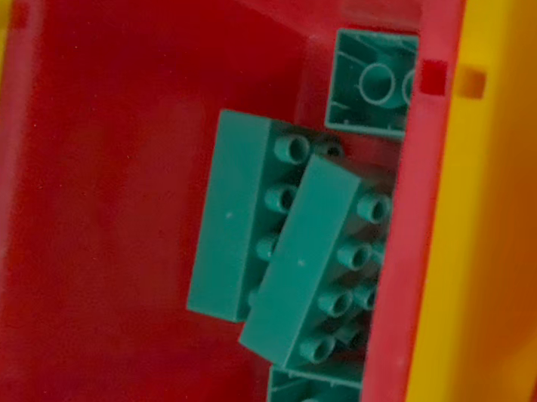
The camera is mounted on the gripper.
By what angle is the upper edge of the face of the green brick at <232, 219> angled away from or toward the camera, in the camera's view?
2 degrees away
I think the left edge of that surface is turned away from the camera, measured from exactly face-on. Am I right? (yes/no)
Yes
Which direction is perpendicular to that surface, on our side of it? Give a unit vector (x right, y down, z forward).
(-0.67, -0.05, -0.74)
